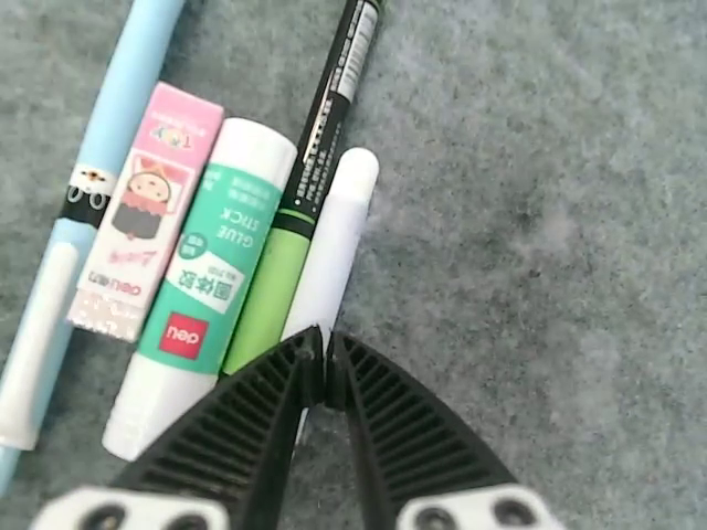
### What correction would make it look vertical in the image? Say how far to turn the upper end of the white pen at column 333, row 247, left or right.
Turn it 17 deg left

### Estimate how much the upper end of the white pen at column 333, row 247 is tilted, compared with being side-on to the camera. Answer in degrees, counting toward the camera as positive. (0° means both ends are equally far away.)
-7

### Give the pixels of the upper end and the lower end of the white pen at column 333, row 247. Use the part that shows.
column 363, row 149 and column 303, row 346

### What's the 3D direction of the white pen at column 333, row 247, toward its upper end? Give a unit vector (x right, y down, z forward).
x=0.28, y=-0.95, z=0.10

